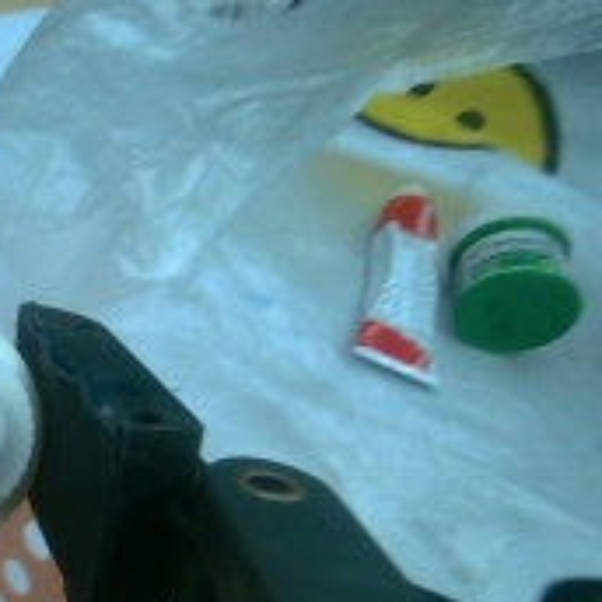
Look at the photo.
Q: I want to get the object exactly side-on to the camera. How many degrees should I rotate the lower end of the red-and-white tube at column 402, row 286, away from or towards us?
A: turn it away from us by 54 degrees
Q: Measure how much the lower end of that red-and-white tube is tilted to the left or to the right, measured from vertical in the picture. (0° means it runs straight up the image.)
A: left by 6 degrees
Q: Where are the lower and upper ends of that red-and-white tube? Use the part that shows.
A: column 393, row 382 and column 411, row 186
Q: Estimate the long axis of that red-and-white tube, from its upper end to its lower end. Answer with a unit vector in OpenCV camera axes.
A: [-0.09, 0.60, -0.79]
